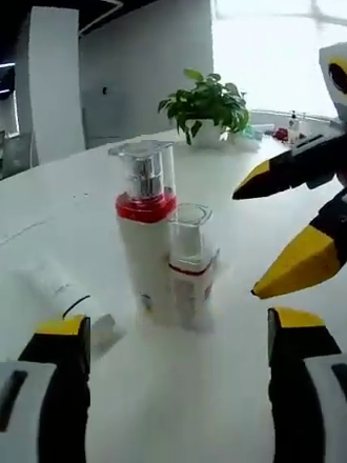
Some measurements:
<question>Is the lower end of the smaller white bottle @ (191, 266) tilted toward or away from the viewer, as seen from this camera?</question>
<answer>away</answer>
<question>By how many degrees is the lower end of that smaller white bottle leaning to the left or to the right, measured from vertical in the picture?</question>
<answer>right by 2 deg</answer>
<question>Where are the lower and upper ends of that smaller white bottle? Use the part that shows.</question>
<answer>(192, 329) and (189, 203)</answer>
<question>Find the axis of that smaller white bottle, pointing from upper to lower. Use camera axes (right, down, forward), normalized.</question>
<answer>[0.06, 0.87, 0.49]</answer>
